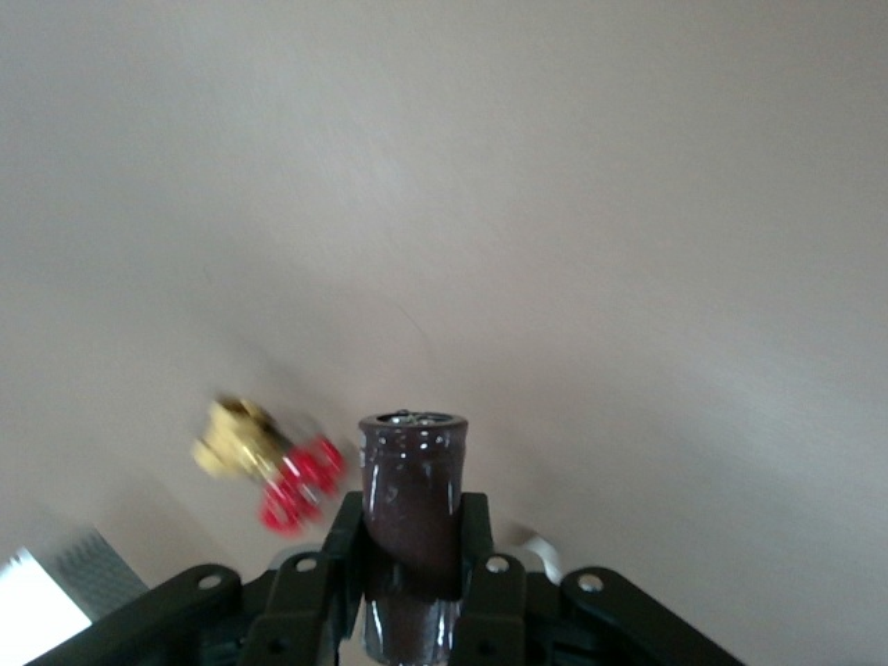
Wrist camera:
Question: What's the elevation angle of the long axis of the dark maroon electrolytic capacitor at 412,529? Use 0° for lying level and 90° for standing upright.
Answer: 6°

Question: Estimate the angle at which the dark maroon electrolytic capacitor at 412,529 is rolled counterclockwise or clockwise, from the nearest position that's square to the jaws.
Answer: 0°

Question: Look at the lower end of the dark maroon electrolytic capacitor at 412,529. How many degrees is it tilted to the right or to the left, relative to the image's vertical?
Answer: 1° right

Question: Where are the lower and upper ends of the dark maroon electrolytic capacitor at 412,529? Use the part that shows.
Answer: 414,665 and 410,411

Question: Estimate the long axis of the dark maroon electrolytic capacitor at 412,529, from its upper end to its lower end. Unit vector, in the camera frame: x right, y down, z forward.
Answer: x=0.01, y=1.00, z=-0.02

